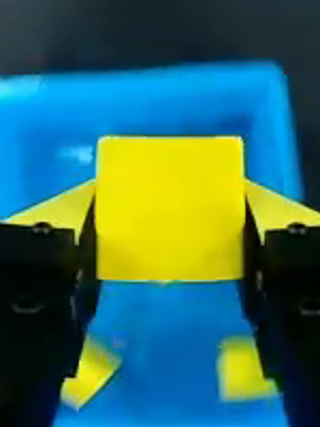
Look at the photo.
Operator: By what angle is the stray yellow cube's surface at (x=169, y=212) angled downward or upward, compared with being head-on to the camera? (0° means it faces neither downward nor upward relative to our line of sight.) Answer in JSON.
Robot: {"direction": "down", "degrees": 1}
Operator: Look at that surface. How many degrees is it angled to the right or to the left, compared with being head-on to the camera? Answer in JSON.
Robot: {"direction": "none", "degrees": 0}
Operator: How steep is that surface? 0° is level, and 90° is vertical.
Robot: 6°
